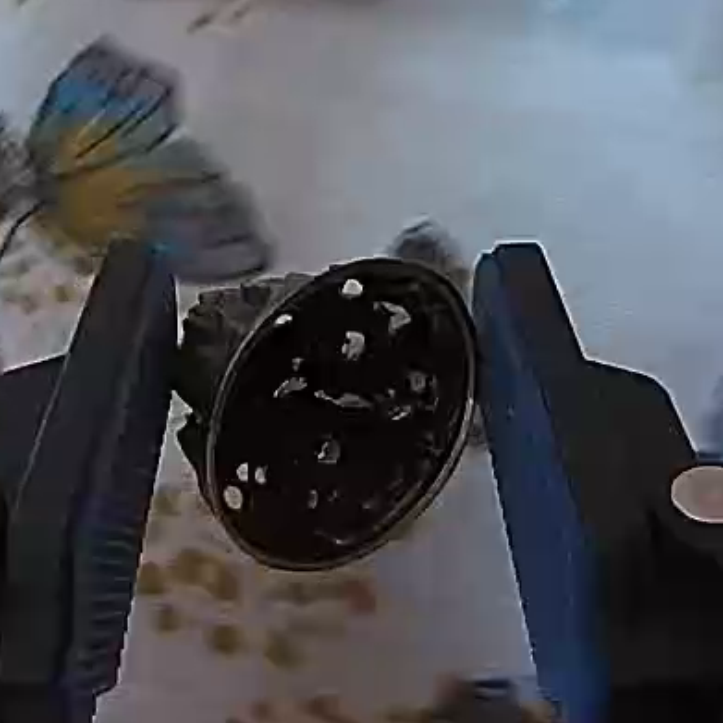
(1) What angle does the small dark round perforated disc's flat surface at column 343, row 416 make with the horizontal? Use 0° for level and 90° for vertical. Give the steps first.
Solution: Normal (right, down, forward): (0.43, 0.35, -0.83)
Up: (-0.07, -0.43, -0.90)
Result: 55 deg
